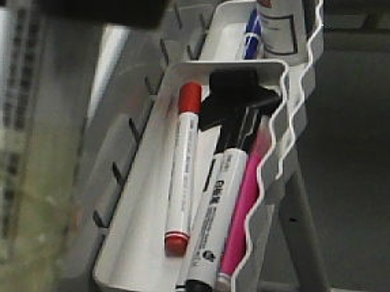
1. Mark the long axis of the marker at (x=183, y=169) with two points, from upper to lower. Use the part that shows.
(x=192, y=82) and (x=174, y=255)
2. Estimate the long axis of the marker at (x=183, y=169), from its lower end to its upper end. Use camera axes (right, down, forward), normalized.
(0.06, -0.73, 0.68)
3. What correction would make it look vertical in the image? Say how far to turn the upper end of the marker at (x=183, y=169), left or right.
Turn it left by 6 degrees.
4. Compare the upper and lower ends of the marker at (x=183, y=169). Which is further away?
Upper.
